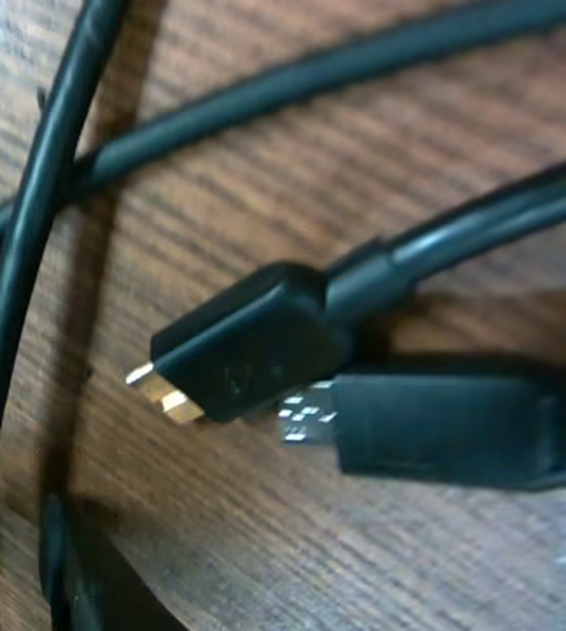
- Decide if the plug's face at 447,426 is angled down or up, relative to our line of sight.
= down
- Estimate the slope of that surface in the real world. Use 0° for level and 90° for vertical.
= 1°
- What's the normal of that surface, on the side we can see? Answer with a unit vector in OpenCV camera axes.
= (0.03, 0.26, -0.96)
